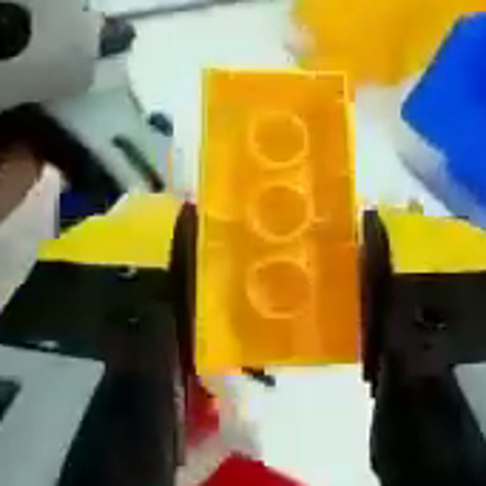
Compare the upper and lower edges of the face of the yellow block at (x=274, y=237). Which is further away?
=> The upper edge
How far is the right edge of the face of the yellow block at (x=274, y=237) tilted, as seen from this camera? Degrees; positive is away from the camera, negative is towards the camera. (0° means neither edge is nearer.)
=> 3
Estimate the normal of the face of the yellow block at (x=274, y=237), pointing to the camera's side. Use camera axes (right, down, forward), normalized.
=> x=0.00, y=-0.23, z=-0.97
